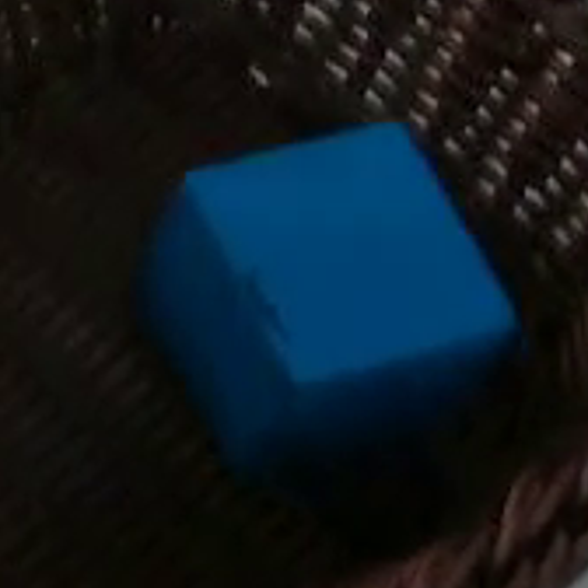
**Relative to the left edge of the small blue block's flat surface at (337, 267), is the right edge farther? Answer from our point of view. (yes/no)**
Yes.

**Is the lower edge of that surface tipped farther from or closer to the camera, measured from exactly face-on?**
Closer.

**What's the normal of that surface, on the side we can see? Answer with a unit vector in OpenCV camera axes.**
[0.24, -0.46, -0.86]

